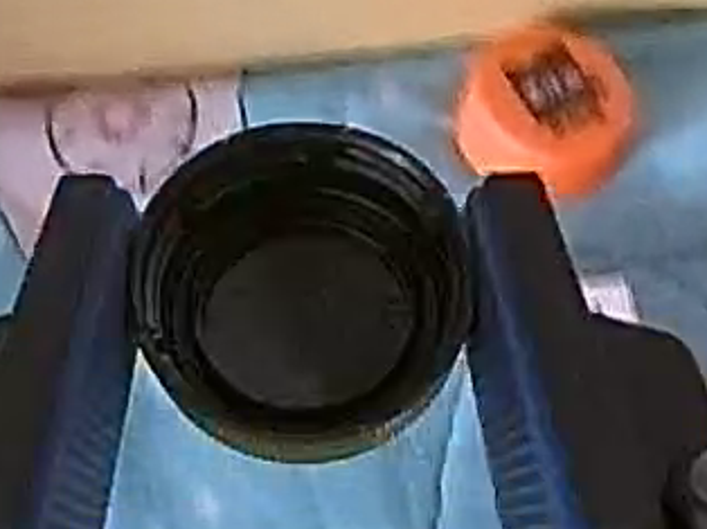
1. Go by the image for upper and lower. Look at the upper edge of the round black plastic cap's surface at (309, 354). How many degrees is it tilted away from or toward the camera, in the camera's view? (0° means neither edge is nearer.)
Away by 6°
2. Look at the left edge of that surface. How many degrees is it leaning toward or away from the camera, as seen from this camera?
0°
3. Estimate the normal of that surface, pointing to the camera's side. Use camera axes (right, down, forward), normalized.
(0.04, -0.16, -0.99)
